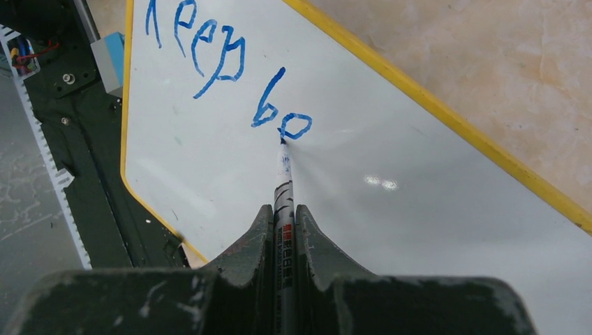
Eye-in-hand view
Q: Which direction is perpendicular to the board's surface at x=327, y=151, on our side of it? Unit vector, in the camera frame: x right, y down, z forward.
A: (-0.48, 0.48, -0.74)
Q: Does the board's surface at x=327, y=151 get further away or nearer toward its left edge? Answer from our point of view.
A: further away
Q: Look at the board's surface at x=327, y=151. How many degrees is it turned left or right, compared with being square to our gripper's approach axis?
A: left by 30 degrees
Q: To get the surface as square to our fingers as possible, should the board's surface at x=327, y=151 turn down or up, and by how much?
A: turn it down by 16 degrees
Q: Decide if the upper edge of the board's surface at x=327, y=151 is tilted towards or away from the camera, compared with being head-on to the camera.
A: towards the camera
